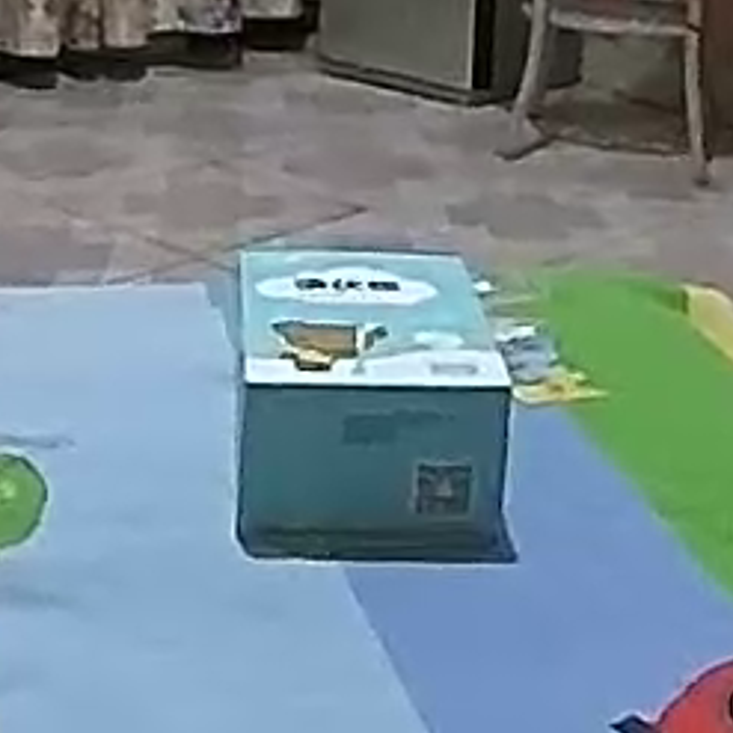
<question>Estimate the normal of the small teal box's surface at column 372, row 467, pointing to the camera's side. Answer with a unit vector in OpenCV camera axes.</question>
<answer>[0.09, 0.30, -0.95]</answer>
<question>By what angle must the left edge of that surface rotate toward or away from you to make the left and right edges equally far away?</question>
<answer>turn it away from me by 6°</answer>
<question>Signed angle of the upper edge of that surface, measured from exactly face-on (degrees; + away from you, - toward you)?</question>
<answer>-21</answer>
